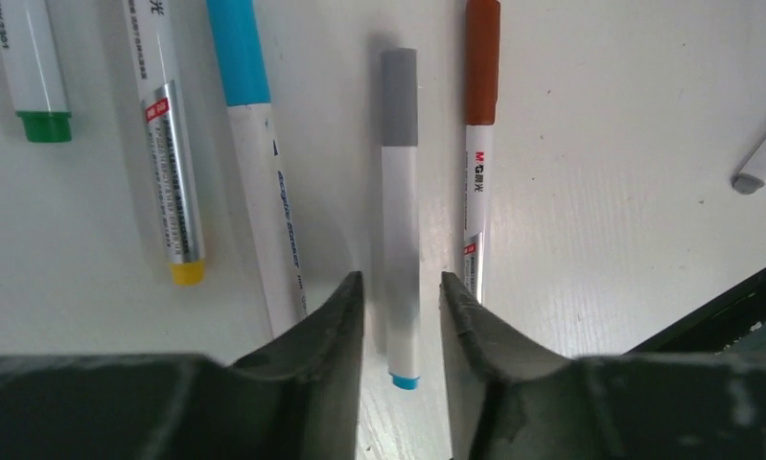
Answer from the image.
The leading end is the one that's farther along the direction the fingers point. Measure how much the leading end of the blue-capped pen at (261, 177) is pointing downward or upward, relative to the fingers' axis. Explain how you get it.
Ends: upper (231, 0); lower (289, 333)
Axis, lower to upper (right, down, forward): x=-0.07, y=-0.93, z=-0.35
Fingers: x=0.04, y=-0.77, z=0.64
Result: upward by 60 deg
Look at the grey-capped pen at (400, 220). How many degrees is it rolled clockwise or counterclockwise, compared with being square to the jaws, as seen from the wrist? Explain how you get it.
Ends: upper (396, 48); lower (404, 389)
Axis, lower to upper (right, down, forward): x=-0.03, y=-0.97, z=-0.22
Fingers: x=0.04, y=-0.77, z=0.64
Result: counterclockwise by 1 deg
